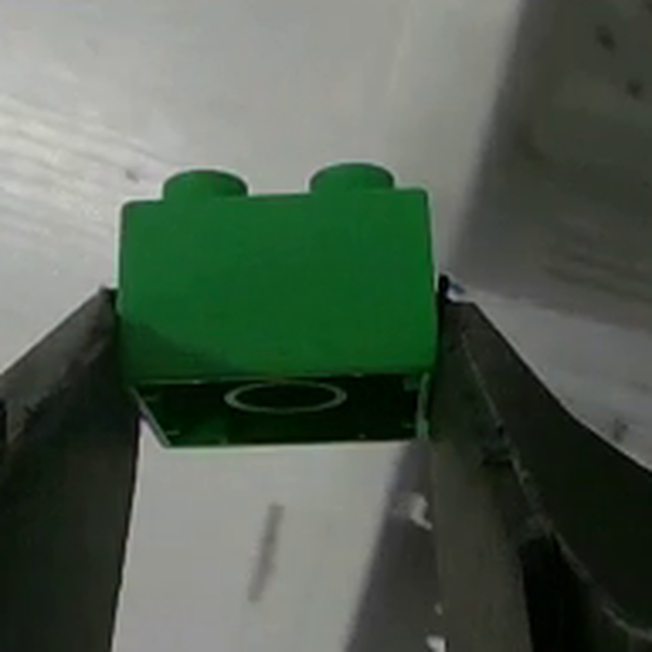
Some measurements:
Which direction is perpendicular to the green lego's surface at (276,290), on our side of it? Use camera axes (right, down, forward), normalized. [-0.08, -0.26, -0.96]
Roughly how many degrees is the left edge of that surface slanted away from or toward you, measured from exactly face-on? 7° away
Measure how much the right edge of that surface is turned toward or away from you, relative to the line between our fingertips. 4° toward
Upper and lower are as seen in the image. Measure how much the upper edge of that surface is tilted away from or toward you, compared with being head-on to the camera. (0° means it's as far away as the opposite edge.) 17° away
